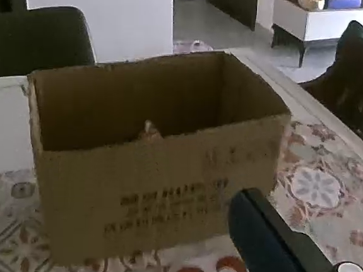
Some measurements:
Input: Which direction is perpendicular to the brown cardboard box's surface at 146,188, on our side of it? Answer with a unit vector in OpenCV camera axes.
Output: x=0.33, y=0.58, z=-0.74
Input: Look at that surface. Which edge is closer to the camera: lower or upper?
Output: upper
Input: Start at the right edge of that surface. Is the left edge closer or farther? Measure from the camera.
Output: closer
